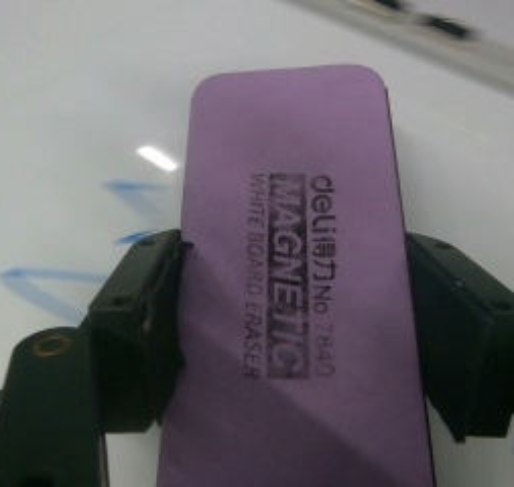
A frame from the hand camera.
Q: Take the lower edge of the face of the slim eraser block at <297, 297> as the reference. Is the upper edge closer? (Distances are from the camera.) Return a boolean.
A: False
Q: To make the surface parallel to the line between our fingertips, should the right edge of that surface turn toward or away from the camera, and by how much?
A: Turn it away from the camera by 7 degrees.
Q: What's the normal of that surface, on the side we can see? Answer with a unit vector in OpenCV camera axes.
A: x=-0.08, y=-0.31, z=-0.95
